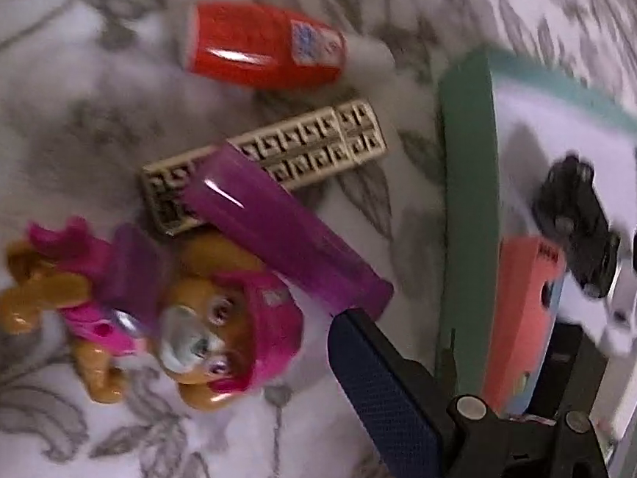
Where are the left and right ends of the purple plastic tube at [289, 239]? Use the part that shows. [194, 165] and [382, 315]
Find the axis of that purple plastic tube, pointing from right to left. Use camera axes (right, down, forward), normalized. x=-0.63, y=-0.52, z=-0.57
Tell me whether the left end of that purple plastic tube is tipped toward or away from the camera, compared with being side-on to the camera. toward
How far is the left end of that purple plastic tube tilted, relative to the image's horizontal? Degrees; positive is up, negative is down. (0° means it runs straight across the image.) 39
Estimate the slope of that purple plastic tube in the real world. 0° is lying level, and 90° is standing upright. 14 degrees
